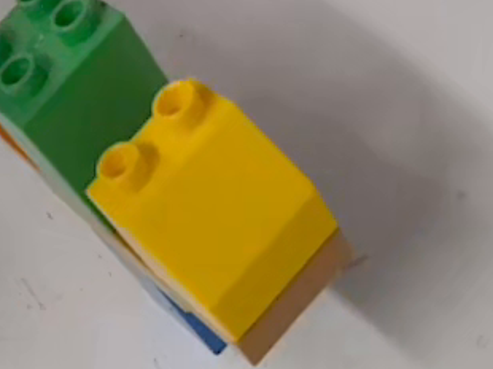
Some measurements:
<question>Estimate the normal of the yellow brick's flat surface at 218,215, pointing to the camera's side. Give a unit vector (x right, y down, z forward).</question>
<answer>x=0.18, y=-0.02, z=-0.98</answer>
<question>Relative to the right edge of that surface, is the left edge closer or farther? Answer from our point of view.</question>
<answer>closer</answer>
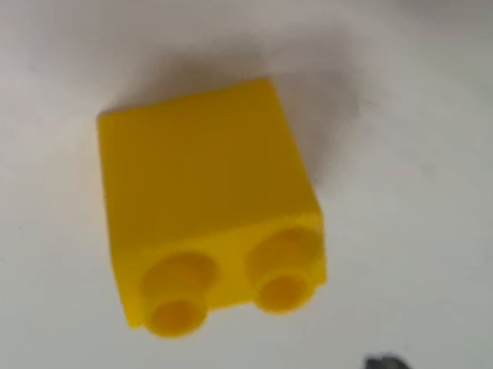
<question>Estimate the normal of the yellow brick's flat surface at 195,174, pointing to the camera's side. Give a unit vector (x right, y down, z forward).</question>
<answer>x=-0.03, y=-0.63, z=-0.77</answer>
